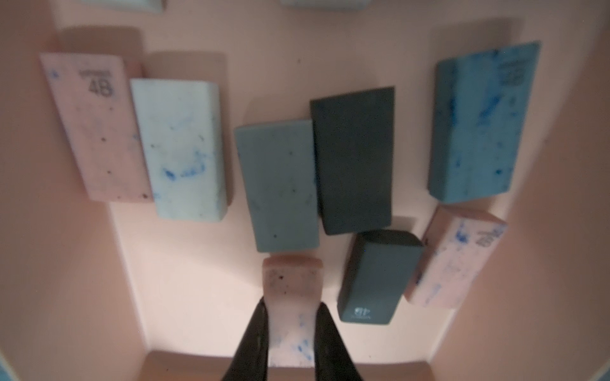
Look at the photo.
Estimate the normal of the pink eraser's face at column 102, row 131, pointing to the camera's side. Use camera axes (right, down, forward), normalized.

[0.05, 0.41, -0.91]

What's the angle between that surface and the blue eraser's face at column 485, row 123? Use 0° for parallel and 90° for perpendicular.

3 deg

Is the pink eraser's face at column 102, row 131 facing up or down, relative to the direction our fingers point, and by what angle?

up by 2 deg

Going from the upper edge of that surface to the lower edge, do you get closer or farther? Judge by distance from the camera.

farther

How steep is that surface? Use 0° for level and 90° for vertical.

0 deg

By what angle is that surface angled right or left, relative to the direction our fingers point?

right by 1 deg

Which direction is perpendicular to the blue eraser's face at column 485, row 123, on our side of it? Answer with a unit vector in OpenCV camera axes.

[0.09, 0.38, -0.92]

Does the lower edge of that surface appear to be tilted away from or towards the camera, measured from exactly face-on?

away

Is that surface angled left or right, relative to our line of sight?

right

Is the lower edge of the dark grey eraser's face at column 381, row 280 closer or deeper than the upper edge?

deeper

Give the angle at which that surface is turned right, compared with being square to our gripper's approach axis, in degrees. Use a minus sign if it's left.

3

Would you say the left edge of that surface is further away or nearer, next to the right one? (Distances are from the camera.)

nearer

